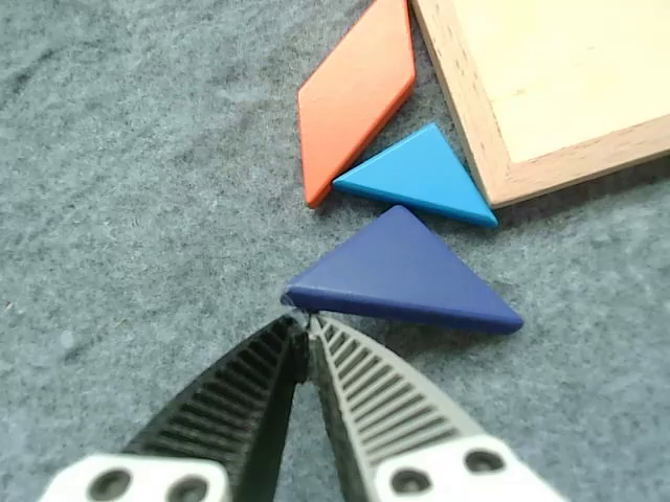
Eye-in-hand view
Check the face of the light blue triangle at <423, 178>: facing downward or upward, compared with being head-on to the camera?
Upward.
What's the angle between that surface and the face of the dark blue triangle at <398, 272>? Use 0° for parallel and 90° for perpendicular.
23°.
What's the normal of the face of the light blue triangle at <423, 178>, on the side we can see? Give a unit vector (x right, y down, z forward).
[-0.08, -0.18, -0.98]
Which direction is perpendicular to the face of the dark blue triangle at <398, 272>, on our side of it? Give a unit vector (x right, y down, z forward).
[0.12, -0.50, -0.86]
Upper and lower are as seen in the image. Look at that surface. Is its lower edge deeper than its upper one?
No.
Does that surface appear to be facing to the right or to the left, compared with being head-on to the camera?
To the right.
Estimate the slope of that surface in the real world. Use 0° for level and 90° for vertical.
27°.
